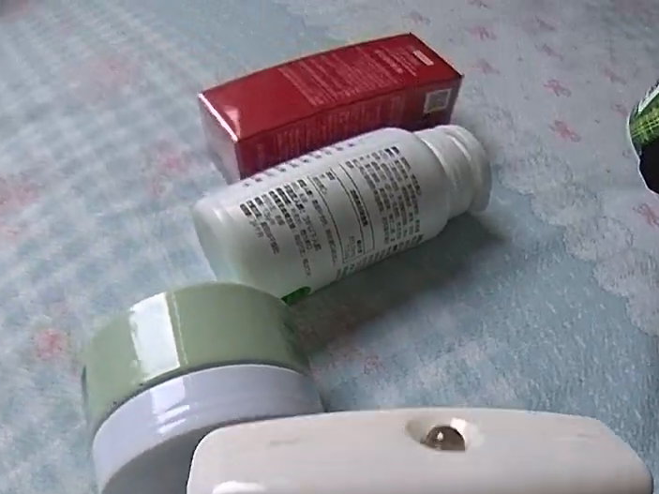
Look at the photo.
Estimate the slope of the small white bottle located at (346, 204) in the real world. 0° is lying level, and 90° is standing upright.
3 degrees
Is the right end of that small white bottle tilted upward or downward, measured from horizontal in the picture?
Up
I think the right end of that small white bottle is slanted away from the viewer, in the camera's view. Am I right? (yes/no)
Yes
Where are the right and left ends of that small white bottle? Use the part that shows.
(486, 156) and (211, 267)
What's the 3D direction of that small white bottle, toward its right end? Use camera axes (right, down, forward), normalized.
(0.84, -0.40, 0.36)
